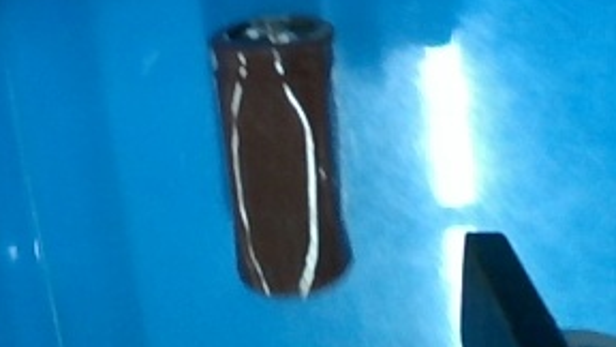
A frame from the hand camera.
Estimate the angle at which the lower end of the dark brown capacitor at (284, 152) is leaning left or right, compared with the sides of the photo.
5° right
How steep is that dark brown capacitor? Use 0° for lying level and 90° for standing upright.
1°
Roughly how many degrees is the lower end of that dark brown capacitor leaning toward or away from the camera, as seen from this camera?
22° away from the camera
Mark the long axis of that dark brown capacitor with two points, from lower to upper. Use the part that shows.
(296, 297) and (272, 17)
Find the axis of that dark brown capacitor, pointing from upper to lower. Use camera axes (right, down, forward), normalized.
(0.07, 0.92, 0.39)
